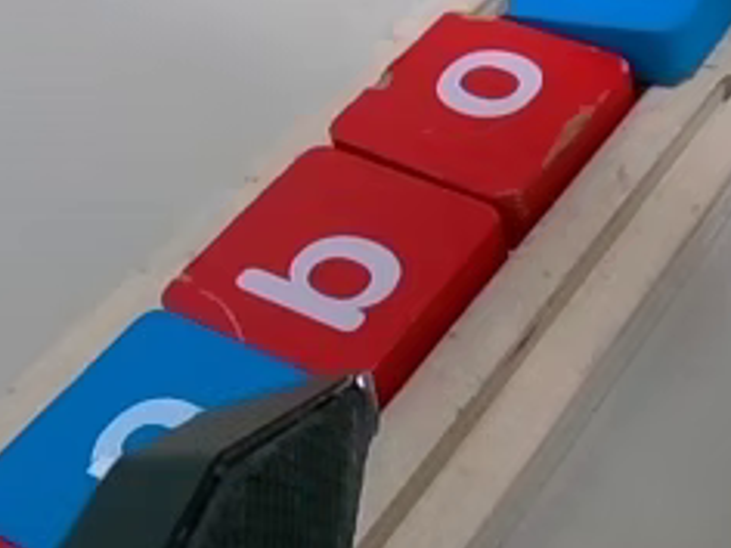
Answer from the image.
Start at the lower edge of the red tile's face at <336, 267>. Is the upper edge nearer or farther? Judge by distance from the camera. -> farther
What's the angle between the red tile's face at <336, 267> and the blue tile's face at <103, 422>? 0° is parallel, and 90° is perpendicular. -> 4 degrees
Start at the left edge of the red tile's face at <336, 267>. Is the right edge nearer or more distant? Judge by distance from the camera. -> nearer
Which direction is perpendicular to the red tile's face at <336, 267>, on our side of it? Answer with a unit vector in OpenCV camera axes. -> [-0.16, -0.70, -0.70]
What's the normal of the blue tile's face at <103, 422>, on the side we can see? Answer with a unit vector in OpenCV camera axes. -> [-0.22, -0.67, -0.71]
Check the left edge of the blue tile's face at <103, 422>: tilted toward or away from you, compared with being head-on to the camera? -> away from me
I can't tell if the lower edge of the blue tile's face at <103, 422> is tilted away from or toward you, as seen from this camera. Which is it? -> toward me
